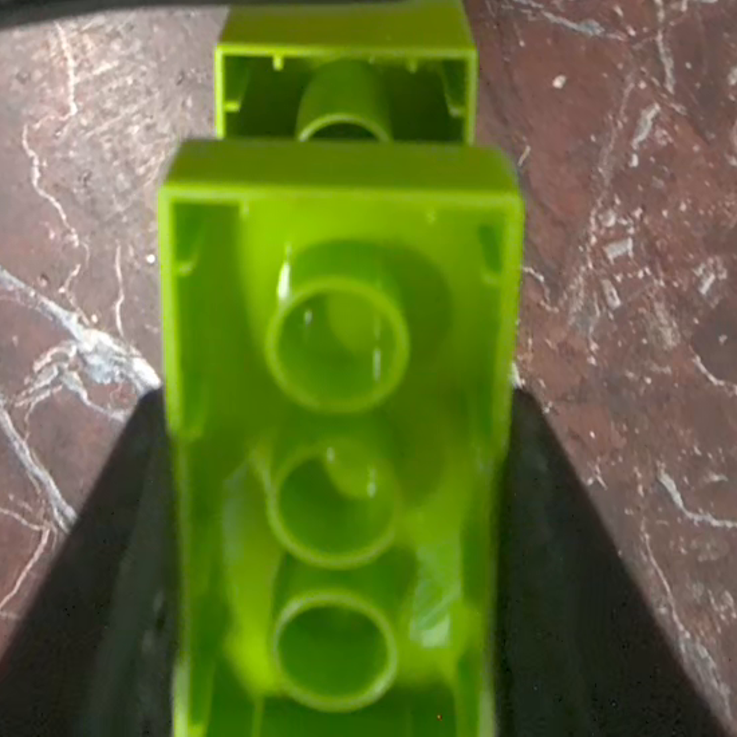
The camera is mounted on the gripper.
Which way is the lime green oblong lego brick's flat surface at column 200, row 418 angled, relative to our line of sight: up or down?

Down

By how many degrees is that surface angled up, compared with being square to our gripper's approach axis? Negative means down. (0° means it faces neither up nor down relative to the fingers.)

23

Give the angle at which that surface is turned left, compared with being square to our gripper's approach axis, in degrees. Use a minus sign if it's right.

1

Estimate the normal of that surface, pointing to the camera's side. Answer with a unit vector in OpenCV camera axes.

(0.02, 0.47, -0.88)

